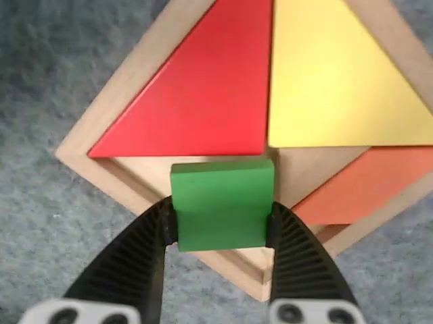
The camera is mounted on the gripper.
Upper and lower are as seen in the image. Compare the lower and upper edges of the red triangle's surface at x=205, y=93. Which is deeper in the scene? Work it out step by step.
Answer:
Normal (right, down, forward): [0.00, 0.44, -0.90]
Result: lower
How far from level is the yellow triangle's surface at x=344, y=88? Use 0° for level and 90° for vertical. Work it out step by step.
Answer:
Normal (right, down, forward): [0.00, 0.45, -0.89]
Up: [0.00, 0.44, -0.90]
Result: 1°
